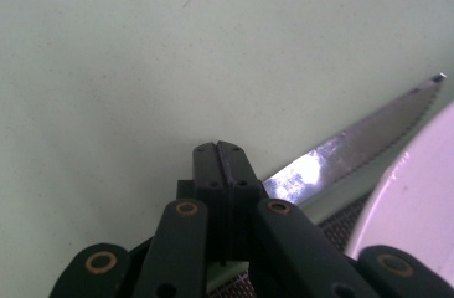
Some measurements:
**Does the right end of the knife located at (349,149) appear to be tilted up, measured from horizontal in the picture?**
yes

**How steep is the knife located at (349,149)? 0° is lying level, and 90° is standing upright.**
0°

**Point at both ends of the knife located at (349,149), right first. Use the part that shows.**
(452,81) and (273,201)

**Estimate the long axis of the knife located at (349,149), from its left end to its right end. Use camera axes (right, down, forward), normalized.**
x=0.82, y=-0.58, z=0.02

